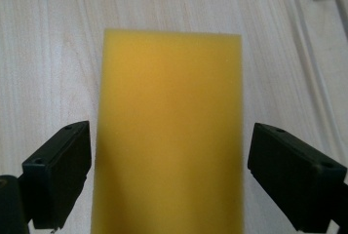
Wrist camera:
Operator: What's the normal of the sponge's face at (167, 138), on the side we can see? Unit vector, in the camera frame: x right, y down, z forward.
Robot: x=0.12, y=-0.09, z=-0.99
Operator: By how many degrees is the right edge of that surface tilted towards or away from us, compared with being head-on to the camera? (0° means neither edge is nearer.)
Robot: 5 degrees away from us
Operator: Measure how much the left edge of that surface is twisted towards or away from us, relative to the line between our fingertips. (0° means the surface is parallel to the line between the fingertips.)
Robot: 0 degrees
